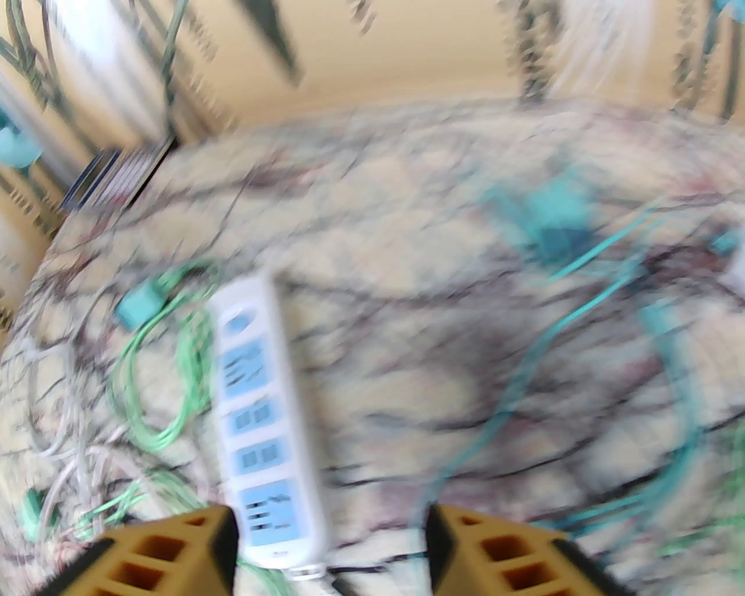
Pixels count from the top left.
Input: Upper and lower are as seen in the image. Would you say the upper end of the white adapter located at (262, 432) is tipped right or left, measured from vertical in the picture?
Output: Left
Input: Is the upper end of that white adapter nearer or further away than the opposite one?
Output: Further away
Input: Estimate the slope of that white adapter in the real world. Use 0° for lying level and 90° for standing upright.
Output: 0 degrees
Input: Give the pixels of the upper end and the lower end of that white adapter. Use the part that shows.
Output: (241, 275) and (293, 581)
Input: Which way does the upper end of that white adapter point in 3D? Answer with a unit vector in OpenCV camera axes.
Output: x=-0.28, y=-0.78, z=0.56
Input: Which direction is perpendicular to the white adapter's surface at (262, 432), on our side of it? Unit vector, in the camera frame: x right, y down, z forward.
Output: x=-0.26, y=-0.50, z=-0.82
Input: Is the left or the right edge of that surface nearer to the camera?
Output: Right
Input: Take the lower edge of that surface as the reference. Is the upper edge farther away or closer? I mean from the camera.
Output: Farther away
